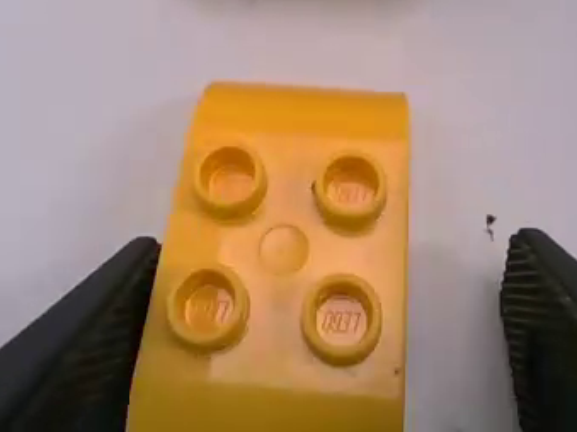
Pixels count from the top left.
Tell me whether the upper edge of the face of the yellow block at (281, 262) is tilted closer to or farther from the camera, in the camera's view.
farther from the camera

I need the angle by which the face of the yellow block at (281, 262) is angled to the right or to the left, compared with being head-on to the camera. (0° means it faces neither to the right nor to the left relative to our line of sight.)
to the left by 3°

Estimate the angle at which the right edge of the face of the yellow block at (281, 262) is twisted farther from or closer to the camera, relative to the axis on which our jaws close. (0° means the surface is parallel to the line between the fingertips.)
farther from the camera by 2°

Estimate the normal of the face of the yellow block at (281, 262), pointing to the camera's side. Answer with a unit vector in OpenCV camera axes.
[-0.04, -0.28, -0.96]

